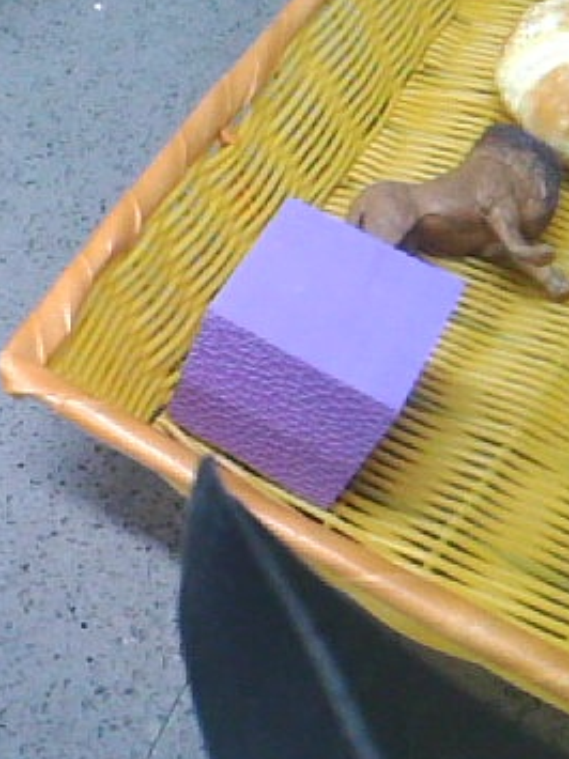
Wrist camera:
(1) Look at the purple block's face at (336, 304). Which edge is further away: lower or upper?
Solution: upper
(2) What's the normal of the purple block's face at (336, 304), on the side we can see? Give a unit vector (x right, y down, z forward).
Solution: [0.27, -0.56, -0.78]
